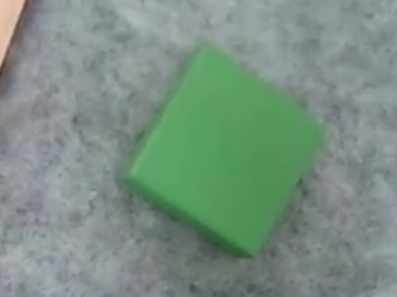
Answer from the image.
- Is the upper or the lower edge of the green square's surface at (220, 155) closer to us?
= the lower edge
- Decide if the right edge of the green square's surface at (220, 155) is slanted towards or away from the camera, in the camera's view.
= away
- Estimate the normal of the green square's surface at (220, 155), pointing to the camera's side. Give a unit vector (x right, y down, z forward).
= (0.38, -0.24, -0.89)
